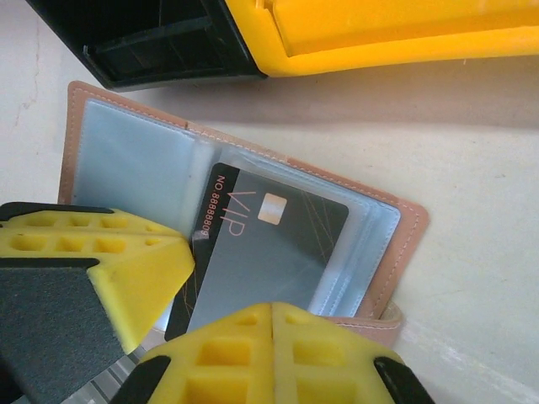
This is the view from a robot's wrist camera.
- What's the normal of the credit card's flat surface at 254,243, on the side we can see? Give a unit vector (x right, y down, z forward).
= x=-0.10, y=0.17, z=-0.98
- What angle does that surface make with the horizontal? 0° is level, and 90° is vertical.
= 31 degrees
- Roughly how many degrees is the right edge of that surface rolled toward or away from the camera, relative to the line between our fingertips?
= toward the camera by 5 degrees
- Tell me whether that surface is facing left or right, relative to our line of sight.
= left
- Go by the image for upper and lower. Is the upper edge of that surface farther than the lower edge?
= nope
